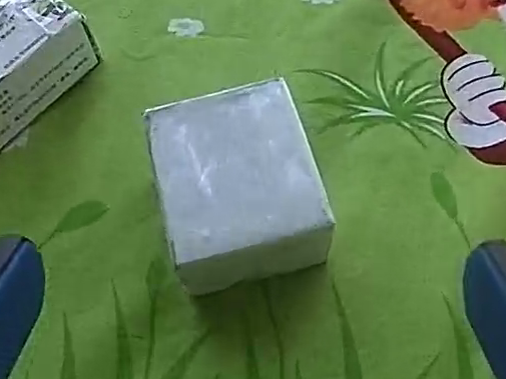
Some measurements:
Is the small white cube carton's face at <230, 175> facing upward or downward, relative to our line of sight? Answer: Upward
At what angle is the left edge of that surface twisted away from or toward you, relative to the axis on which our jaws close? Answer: 0 degrees
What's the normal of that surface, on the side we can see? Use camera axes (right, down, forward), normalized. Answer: [0.00, -0.35, -0.94]
